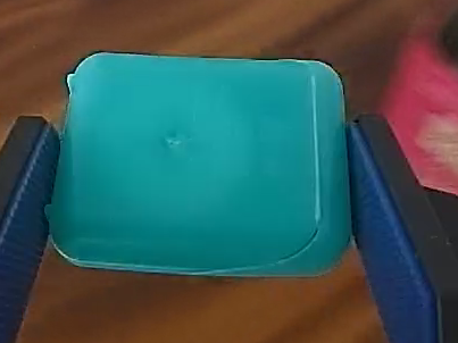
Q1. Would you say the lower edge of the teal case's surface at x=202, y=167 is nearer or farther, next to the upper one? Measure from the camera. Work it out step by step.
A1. Normal (right, down, forward): [0.01, -0.29, -0.96]
Result: nearer

